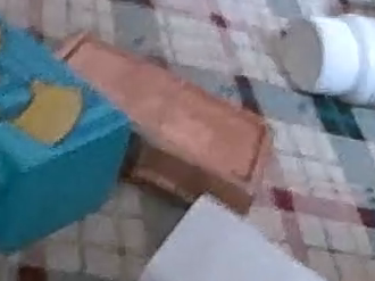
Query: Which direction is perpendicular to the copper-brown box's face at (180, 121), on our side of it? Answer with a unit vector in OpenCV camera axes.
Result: (0.35, -0.75, -0.56)
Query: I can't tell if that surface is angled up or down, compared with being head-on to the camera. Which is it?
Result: Up.
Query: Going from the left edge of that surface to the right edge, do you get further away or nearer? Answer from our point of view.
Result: Further away.
